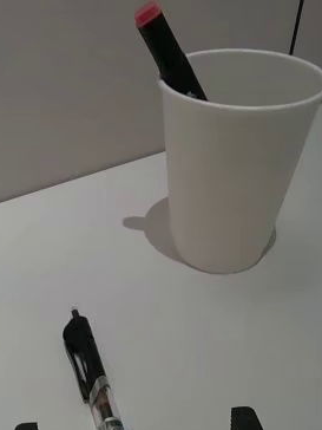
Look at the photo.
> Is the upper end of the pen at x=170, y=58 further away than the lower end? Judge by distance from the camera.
No
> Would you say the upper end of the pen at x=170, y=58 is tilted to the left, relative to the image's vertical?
Yes
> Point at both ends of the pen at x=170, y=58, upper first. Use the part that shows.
x=140, y=9 and x=198, y=104
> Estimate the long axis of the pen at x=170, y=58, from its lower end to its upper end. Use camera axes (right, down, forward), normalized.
[-0.53, -0.68, -0.51]
